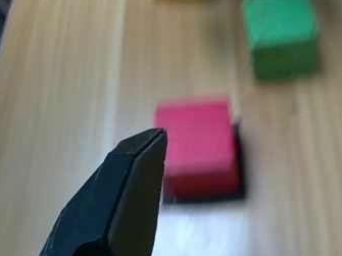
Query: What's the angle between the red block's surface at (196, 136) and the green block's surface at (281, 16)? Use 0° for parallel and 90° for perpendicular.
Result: 3 degrees
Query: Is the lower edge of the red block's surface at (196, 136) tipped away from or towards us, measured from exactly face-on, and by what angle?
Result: towards by 27 degrees
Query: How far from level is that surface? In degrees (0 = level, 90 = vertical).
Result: 2 degrees
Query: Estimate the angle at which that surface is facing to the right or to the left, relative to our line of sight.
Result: left by 7 degrees
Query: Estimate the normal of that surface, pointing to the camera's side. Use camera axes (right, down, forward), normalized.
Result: (-0.16, -0.47, -0.87)
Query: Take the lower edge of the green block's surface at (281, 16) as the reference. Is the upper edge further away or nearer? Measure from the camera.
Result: further away
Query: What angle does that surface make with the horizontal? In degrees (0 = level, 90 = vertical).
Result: 4 degrees
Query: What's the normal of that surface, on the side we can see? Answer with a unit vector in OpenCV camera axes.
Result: (-0.18, -0.43, -0.88)
